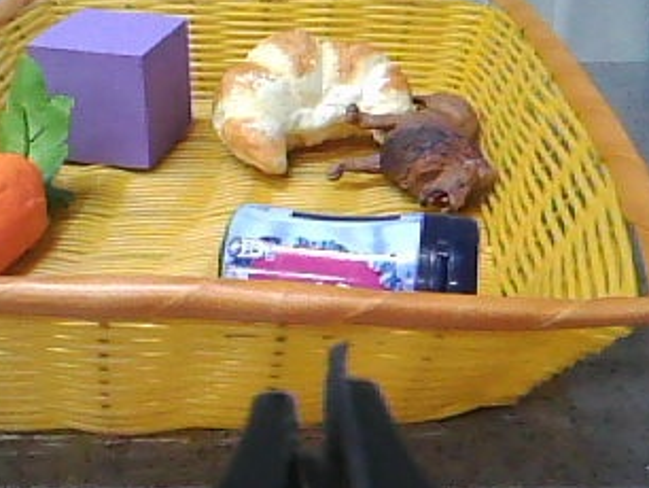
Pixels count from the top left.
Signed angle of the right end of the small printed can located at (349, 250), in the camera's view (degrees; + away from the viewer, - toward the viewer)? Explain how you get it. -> Ends: right (477, 262); left (222, 239)
Axis, left to right (right, down, forward): [0.98, 0.09, -0.18]
Result: -9
